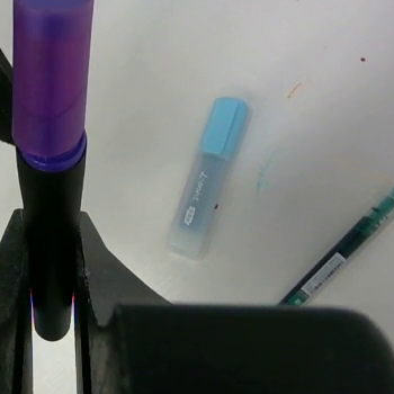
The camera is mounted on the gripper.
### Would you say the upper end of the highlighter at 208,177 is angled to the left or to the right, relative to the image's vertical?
to the right

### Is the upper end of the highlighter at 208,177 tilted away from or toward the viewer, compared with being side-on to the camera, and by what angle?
6° away from the viewer

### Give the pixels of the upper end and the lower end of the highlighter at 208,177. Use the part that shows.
235,97 and 181,254

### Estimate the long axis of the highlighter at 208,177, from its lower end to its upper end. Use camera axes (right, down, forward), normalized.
(0.32, -0.94, 0.06)

